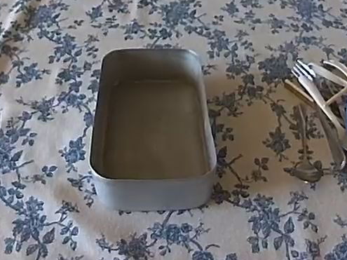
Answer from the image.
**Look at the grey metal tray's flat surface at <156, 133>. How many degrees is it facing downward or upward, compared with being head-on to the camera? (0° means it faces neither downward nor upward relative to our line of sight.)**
42° upward

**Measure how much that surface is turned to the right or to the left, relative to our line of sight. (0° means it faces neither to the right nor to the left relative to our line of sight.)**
2° to the left

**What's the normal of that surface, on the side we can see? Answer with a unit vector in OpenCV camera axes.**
[0.00, -0.67, -0.74]

